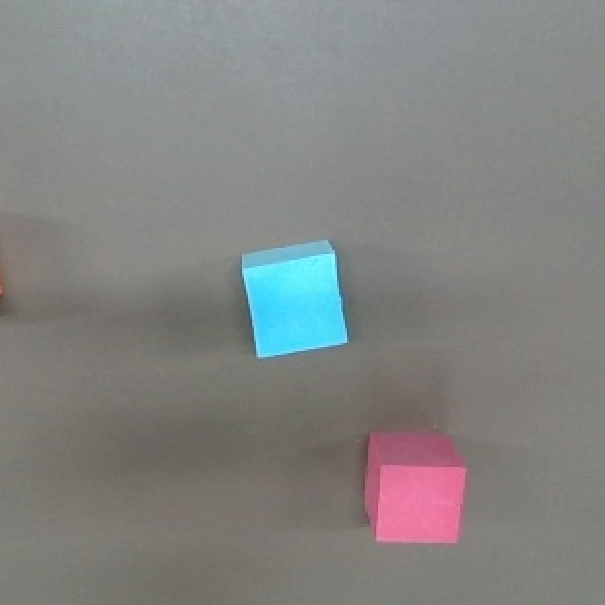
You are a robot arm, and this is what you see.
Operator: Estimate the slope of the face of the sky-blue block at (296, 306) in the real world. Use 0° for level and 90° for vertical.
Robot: 3 degrees
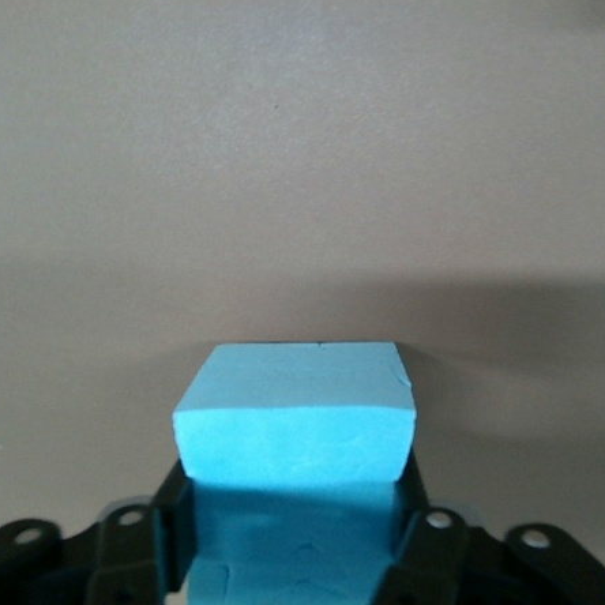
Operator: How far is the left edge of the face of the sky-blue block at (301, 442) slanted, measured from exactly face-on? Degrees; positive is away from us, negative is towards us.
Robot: 3
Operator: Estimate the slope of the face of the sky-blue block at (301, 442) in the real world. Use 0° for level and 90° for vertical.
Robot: 10 degrees
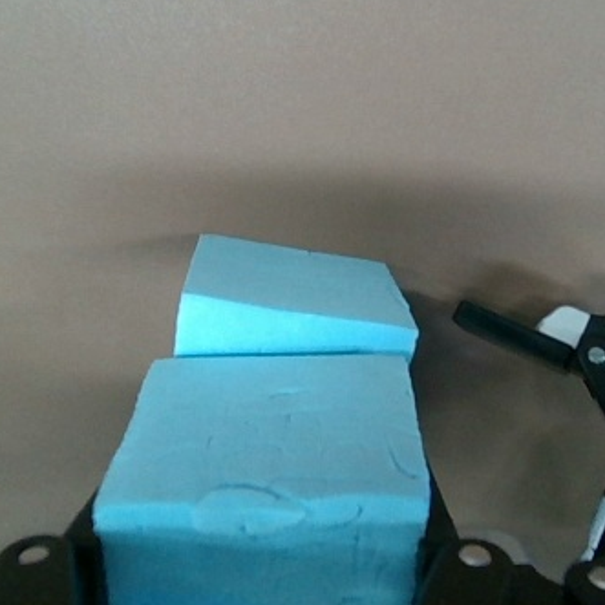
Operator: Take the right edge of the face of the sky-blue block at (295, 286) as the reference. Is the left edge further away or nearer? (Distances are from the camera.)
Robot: nearer
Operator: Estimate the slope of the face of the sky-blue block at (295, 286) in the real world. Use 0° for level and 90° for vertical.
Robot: 89 degrees
